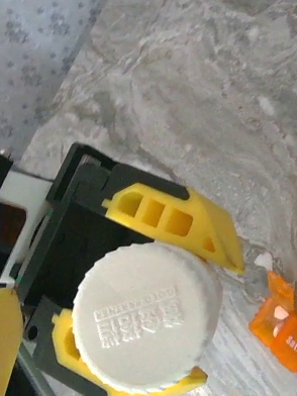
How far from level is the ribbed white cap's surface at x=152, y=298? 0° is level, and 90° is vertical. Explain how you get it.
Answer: Normal (right, down, forward): x=-0.21, y=-0.16, z=-0.97
Up: x=-0.64, y=-0.25, z=-0.73
Result: 29°
